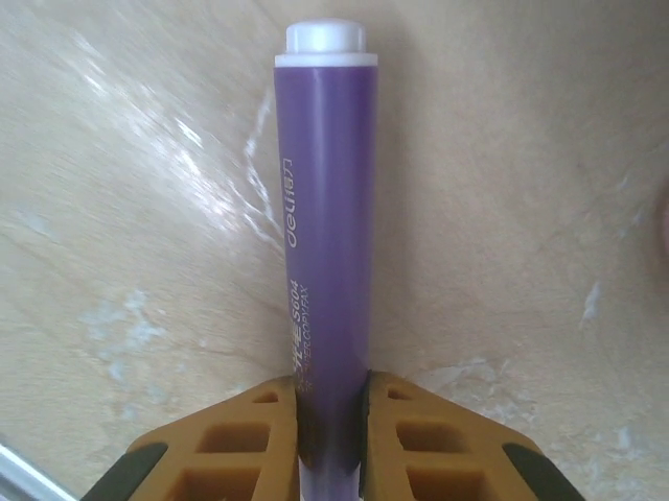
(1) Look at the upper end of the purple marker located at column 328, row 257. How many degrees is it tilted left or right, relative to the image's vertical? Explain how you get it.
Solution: Ends: upper column 329, row 19; lower column 327, row 500
Result: 0°
